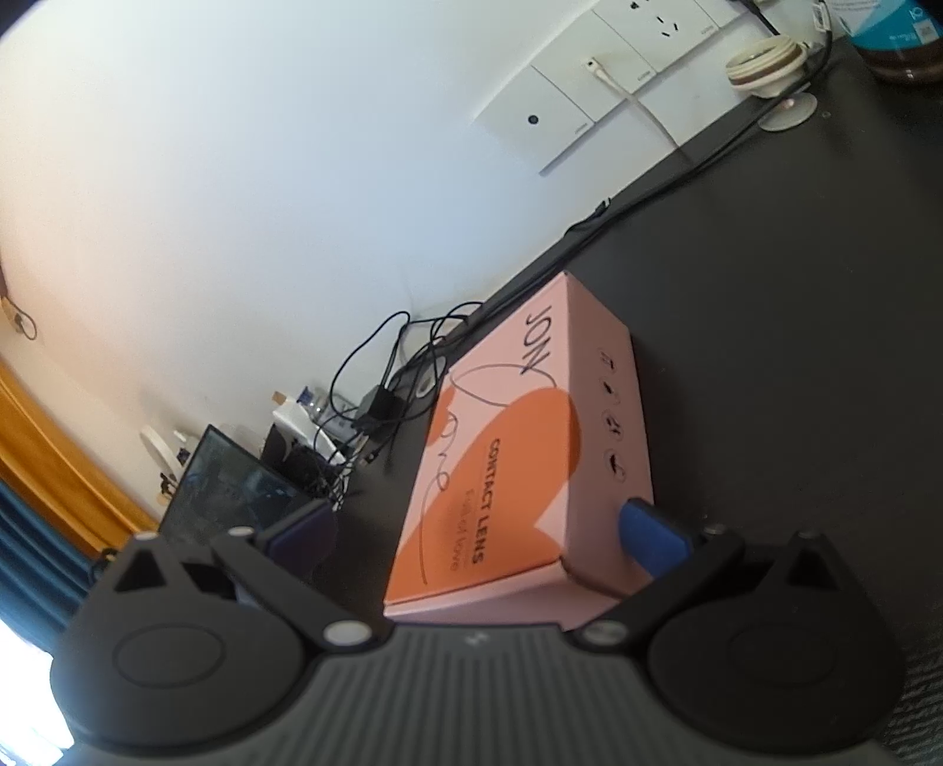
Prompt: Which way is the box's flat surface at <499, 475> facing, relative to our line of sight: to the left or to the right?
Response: Left

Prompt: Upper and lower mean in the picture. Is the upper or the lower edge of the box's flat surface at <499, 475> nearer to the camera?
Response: Lower

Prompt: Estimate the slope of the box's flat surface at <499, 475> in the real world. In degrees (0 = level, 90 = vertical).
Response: 2 degrees

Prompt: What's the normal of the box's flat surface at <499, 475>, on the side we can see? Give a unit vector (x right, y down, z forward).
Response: (-0.75, -0.55, -0.38)

